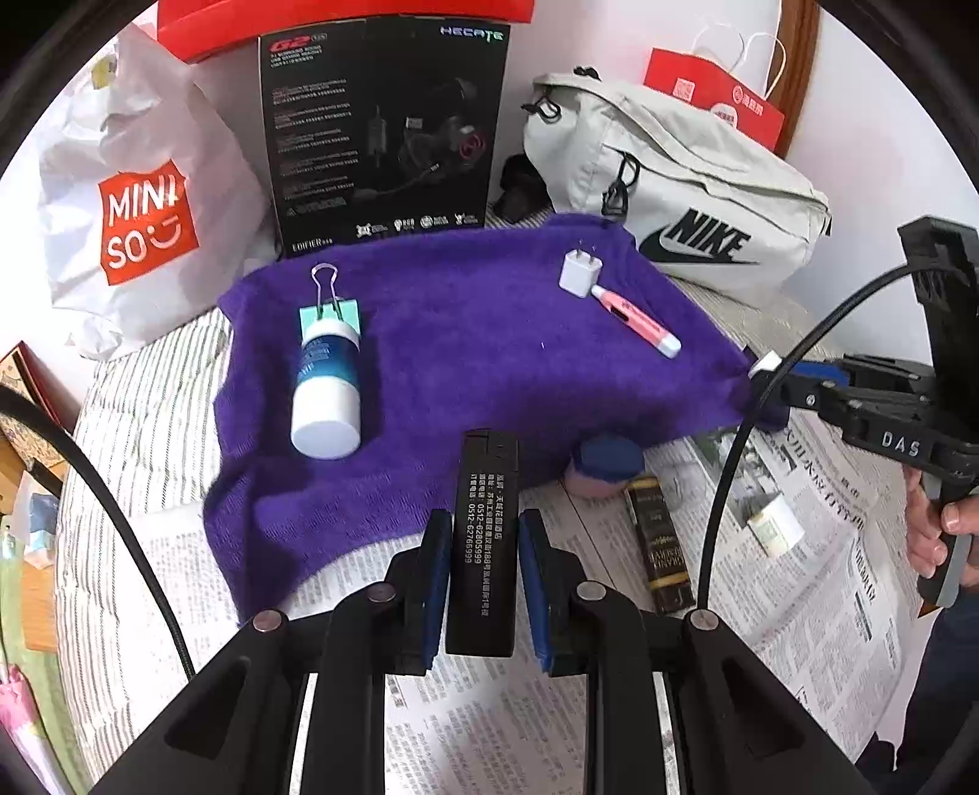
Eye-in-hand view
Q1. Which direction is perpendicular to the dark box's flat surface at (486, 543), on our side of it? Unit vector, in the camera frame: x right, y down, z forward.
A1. x=0.07, y=-0.57, z=-0.82

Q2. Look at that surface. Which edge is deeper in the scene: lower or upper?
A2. upper

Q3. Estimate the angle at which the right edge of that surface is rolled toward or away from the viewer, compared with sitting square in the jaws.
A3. 2° away

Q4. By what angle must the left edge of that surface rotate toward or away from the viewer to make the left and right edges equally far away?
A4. turn it 3° away from the viewer

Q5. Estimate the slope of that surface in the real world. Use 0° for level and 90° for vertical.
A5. 6°

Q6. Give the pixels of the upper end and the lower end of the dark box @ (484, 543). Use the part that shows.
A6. (490, 430) and (479, 656)

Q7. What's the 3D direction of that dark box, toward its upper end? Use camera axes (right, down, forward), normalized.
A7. x=0.04, y=-0.82, z=0.57

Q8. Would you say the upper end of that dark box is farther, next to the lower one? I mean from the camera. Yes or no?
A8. yes

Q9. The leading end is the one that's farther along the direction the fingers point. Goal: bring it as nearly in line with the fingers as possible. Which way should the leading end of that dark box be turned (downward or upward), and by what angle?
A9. turn it 44° down

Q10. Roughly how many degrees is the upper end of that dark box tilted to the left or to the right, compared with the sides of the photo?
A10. 3° right

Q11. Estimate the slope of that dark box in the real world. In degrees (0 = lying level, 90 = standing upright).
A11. 6°

